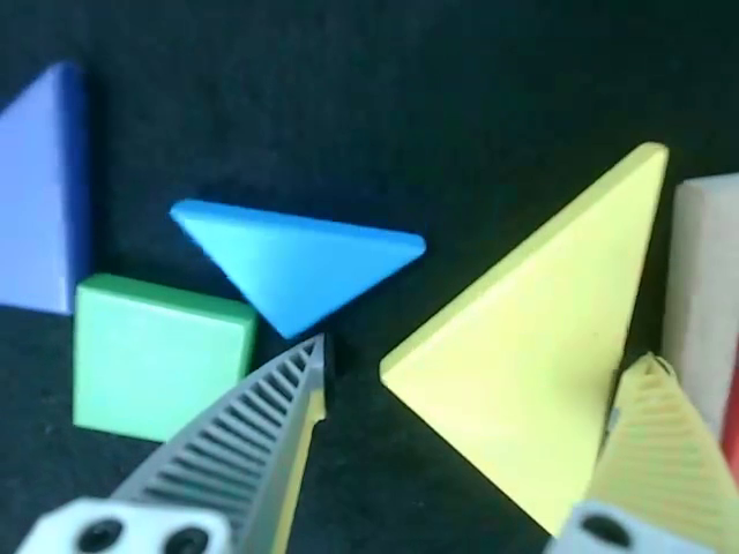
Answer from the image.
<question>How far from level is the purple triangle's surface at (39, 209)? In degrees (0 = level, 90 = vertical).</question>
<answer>2 deg</answer>
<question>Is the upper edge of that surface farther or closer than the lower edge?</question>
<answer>Closer</answer>
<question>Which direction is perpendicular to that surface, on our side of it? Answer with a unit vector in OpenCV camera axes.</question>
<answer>[-0.03, 0.37, -0.93]</answer>
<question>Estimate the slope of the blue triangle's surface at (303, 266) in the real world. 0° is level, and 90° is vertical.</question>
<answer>1 deg</answer>
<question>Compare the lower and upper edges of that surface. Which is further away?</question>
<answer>Lower</answer>
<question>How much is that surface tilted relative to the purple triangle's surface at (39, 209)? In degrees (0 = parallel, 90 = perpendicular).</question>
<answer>2 deg</answer>
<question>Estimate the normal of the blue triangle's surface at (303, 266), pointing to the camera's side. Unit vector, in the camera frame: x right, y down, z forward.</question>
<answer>[-0.01, 0.40, -0.92]</answer>
